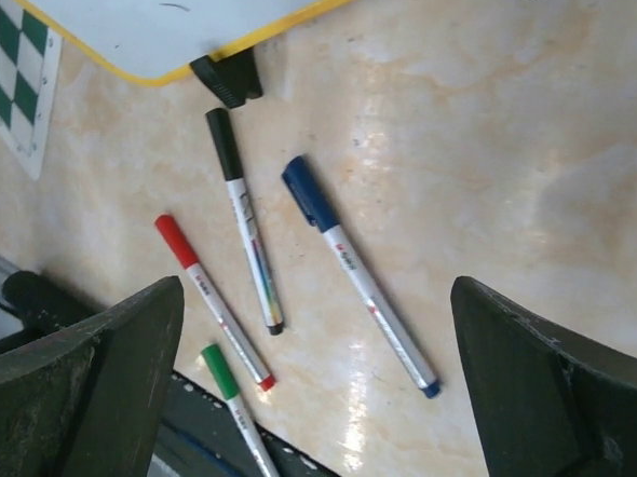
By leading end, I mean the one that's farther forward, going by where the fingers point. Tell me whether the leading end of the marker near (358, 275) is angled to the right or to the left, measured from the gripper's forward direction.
left
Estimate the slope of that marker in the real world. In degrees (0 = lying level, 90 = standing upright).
3°
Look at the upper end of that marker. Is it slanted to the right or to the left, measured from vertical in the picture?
left
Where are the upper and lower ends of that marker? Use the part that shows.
(288, 162) and (434, 396)
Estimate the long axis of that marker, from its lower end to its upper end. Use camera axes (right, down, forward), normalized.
[-0.53, -0.85, 0.00]
